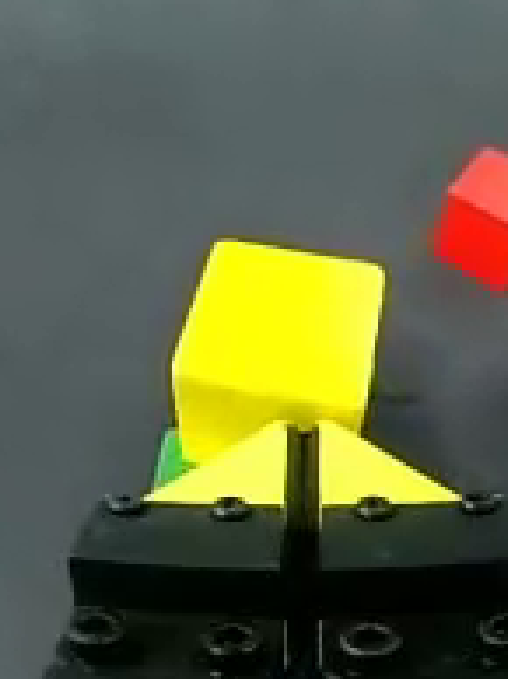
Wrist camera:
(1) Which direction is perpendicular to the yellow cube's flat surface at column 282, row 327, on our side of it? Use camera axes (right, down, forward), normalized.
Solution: x=-0.02, y=-0.54, z=-0.84
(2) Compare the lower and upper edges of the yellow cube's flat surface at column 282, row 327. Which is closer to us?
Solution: Lower.
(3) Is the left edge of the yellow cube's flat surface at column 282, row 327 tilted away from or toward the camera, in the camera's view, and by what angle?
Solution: 0°.
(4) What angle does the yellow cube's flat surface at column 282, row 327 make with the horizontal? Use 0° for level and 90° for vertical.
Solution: 4°.
